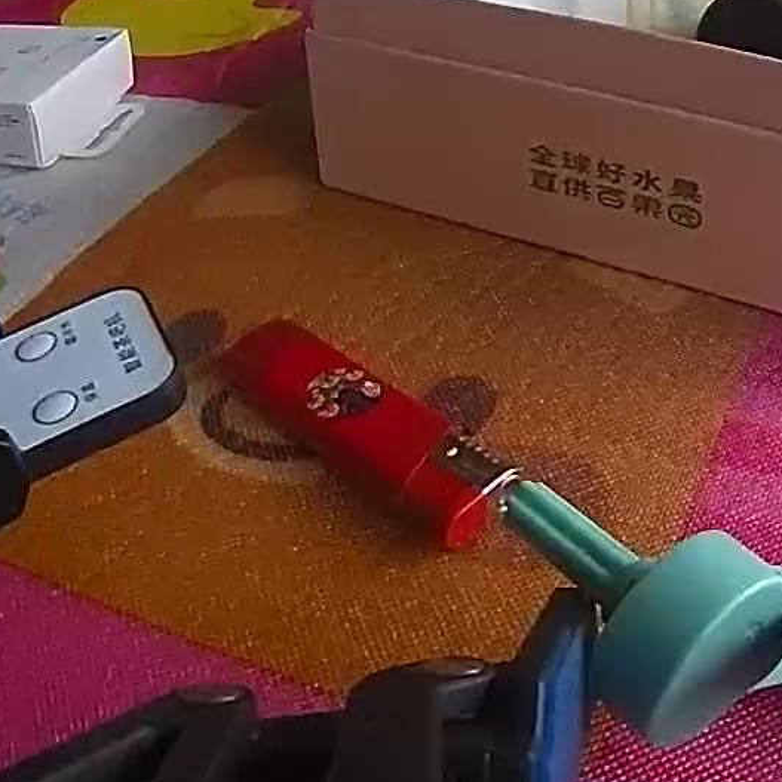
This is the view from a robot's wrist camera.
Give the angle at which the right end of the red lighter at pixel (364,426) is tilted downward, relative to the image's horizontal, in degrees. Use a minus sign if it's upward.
36

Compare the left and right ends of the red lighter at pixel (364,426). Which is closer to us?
right

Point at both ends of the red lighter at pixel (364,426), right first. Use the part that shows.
(491,517) and (240,333)

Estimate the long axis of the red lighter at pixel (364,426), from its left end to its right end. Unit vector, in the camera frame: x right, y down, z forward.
(0.64, 0.43, -0.63)

